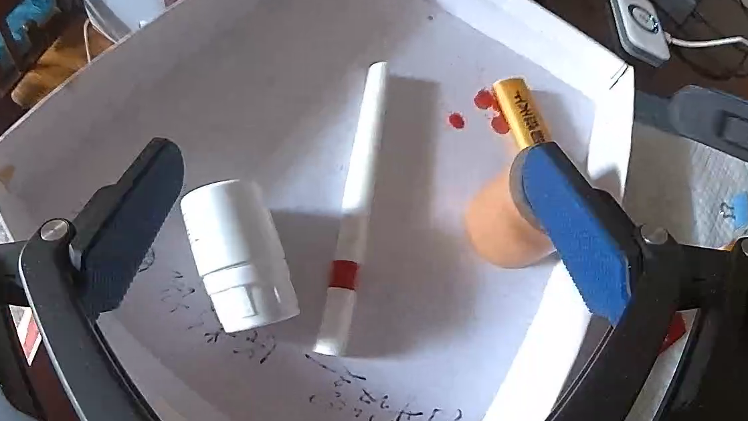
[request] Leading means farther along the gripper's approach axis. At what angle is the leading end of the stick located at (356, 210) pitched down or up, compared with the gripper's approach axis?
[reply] 28 degrees up
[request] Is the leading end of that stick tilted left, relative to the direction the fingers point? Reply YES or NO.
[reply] NO
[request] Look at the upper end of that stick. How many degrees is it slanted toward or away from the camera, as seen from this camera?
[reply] 26 degrees away
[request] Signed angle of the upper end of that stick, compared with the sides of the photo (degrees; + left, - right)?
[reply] -10
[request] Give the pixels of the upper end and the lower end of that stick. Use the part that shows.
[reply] (380, 61) and (330, 356)
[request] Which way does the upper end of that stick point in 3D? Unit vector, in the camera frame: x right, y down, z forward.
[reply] (0.12, -0.91, 0.38)
